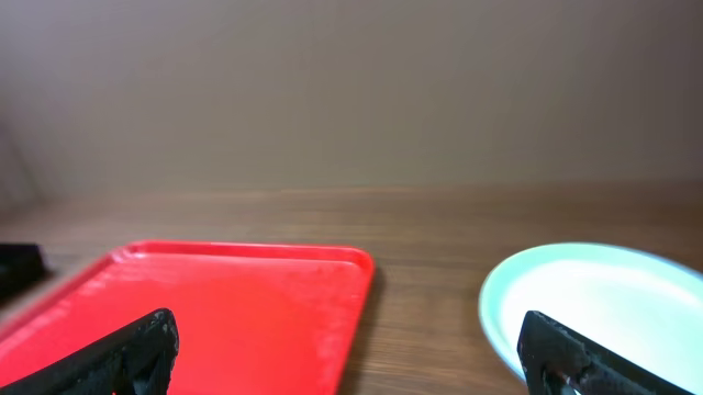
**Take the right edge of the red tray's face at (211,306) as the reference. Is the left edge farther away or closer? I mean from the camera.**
farther away

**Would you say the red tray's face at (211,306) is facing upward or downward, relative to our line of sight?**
upward

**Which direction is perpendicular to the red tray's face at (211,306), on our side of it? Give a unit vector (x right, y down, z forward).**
[-0.14, -0.89, -0.43]

